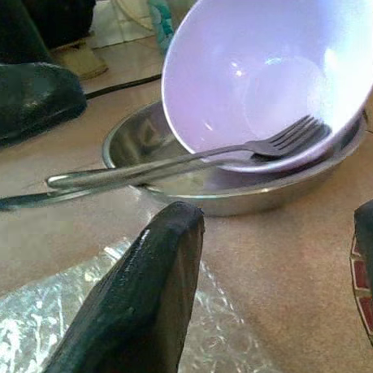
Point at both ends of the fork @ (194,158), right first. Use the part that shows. (324,134) and (47,185)
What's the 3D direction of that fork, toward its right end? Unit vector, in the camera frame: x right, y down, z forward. (0.92, -0.22, 0.34)
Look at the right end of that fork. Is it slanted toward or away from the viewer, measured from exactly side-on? away
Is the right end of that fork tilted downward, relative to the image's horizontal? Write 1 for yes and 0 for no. 0
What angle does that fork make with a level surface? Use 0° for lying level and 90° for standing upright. 13°
